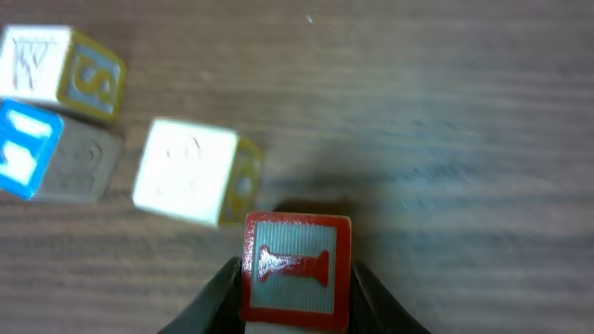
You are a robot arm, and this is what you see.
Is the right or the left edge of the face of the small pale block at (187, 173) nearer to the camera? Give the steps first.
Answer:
Normal (right, down, forward): [-0.17, -0.16, -0.97]
Result: the right edge
